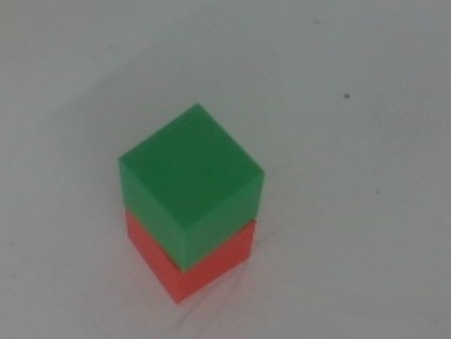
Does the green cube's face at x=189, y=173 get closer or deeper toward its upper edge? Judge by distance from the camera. deeper
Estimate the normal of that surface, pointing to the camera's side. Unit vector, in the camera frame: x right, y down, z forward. x=0.00, y=-0.45, z=-0.89
